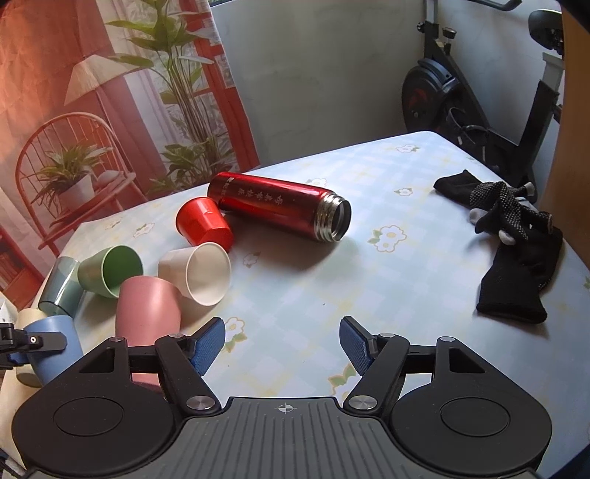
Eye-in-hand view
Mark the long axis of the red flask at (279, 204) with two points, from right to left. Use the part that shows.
(348, 226) and (209, 184)

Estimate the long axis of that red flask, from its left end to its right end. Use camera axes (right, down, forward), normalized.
x=0.80, y=0.31, z=-0.51

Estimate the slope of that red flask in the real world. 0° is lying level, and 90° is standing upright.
4°

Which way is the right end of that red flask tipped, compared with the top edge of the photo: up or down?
down

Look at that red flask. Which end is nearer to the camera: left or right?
right

